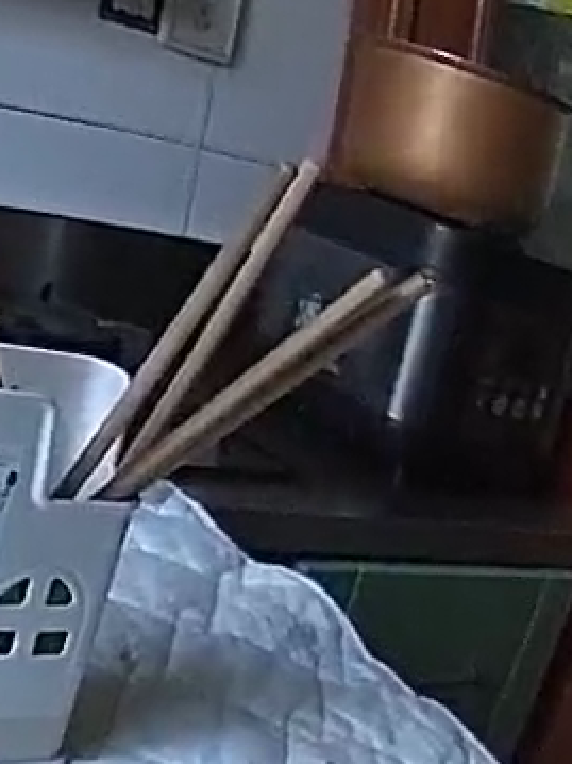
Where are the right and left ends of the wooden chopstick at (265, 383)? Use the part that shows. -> (423, 265) and (103, 499)
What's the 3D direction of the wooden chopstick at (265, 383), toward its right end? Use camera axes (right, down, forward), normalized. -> (0.79, -0.56, -0.24)
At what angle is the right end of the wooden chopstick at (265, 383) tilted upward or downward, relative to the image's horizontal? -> 36° upward
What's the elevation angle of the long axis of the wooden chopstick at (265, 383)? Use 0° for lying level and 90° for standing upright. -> 52°
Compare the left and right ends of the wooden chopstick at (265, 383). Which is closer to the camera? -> the right end
